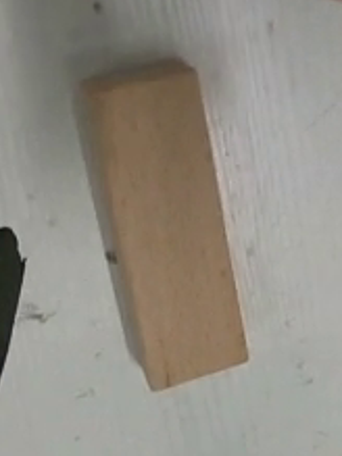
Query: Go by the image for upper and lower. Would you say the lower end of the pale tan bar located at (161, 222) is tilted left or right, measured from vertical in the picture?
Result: Right
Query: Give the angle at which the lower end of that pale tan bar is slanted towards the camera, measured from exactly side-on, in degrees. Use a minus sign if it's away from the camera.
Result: -22
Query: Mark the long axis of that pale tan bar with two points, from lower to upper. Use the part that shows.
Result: (194, 382) and (130, 65)
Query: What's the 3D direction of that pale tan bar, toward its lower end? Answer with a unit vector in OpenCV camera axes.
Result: x=0.19, y=0.91, z=0.36
